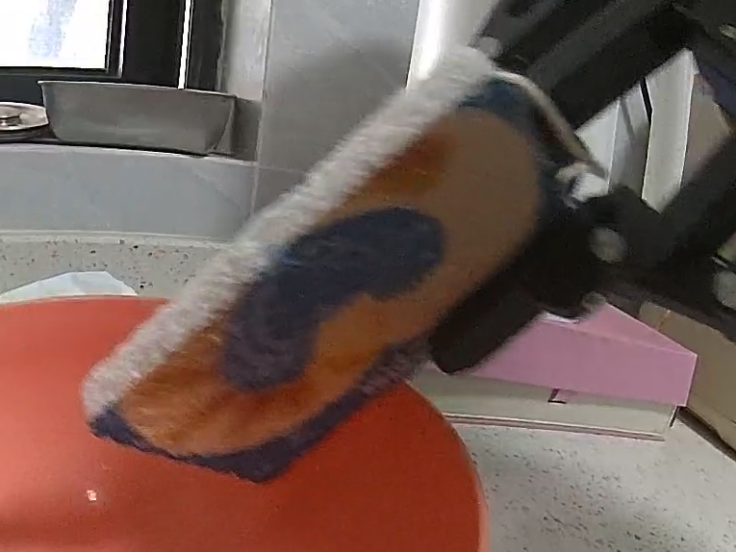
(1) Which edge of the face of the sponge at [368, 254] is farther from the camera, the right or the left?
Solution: Right
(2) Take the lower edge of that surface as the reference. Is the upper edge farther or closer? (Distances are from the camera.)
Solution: Closer
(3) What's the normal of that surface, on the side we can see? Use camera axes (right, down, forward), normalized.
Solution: [0.38, 0.61, -0.70]
